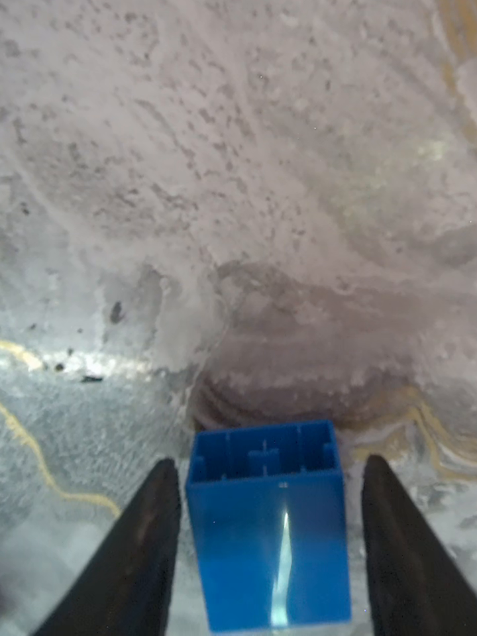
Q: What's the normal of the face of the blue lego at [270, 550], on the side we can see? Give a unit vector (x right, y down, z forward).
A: x=-0.04, y=0.43, z=-0.90
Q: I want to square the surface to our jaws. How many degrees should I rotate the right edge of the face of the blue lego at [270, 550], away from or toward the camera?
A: turn it 1° toward the camera
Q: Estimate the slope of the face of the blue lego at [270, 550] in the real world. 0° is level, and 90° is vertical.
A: 1°
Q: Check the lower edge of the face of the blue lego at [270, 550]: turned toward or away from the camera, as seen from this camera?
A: away
